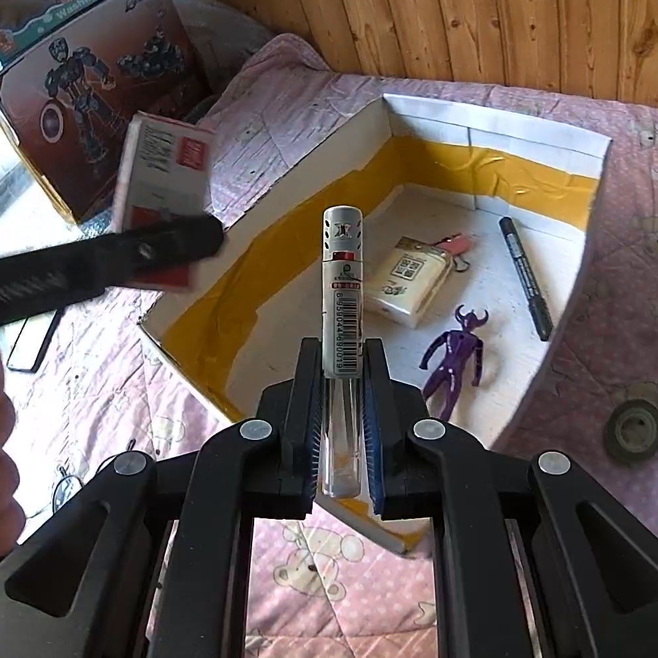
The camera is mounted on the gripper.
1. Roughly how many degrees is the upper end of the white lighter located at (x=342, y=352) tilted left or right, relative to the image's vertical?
0°
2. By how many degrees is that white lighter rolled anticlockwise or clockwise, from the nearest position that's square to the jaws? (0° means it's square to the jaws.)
0°
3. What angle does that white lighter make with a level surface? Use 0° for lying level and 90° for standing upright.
31°
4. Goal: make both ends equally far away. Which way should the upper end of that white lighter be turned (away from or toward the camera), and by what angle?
turn it away from the camera by 4°
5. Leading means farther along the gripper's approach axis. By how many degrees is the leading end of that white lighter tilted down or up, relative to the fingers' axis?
up by 63°
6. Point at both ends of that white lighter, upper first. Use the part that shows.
(x=342, y=205) and (x=342, y=498)
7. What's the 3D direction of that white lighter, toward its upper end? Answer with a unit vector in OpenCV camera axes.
[0.00, -1.00, 0.00]
